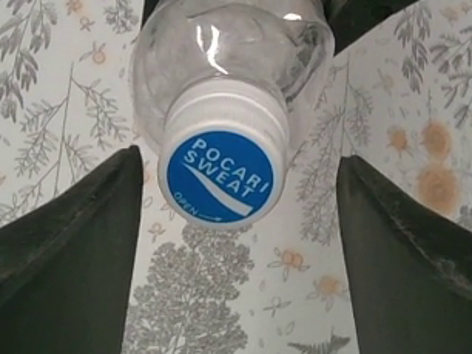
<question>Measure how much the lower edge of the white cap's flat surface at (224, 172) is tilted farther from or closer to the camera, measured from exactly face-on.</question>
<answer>32 degrees farther.</answer>
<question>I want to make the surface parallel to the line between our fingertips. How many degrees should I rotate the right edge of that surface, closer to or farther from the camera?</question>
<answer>Turn it 2 degrees farther from the camera.</answer>
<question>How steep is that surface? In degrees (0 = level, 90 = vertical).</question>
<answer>44 degrees.</answer>
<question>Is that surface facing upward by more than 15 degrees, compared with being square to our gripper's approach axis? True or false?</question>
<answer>True.</answer>
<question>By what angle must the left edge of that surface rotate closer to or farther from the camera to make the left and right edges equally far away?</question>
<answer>Turn it 5 degrees closer to the camera.</answer>
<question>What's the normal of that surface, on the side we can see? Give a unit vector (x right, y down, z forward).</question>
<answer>[-0.05, 0.53, -0.84]</answer>
